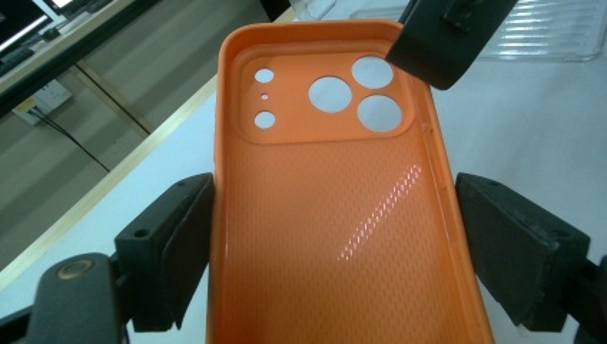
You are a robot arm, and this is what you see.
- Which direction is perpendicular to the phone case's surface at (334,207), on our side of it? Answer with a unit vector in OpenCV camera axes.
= x=0.01, y=-0.37, z=-0.93
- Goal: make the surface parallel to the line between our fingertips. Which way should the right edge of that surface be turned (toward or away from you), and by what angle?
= Turn it 1 degree toward me
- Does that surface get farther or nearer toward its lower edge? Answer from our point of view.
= Nearer
